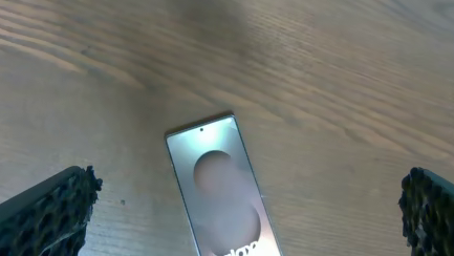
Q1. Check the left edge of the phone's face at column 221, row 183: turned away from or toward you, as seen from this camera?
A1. Toward me

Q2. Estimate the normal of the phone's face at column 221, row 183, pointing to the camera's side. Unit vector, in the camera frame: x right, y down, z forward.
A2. [0.26, -0.09, -0.96]

